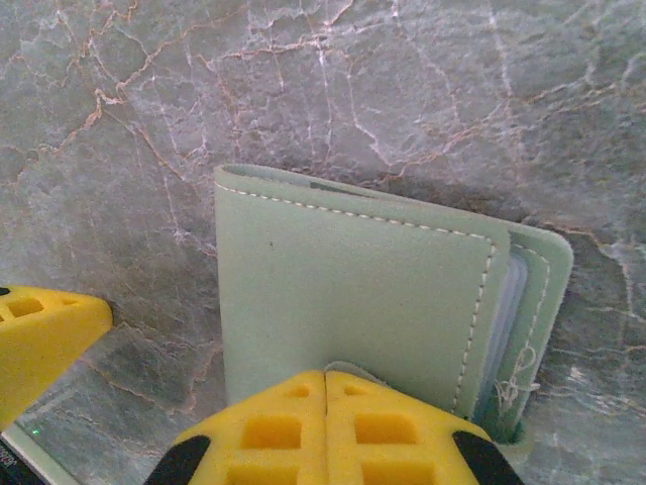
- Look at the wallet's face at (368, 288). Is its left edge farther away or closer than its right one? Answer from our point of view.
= farther away
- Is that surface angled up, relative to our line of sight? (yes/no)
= no
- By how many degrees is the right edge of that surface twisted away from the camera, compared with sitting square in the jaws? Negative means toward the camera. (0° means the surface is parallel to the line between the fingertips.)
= -28
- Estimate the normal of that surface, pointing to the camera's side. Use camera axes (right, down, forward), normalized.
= [-0.48, 0.27, -0.84]
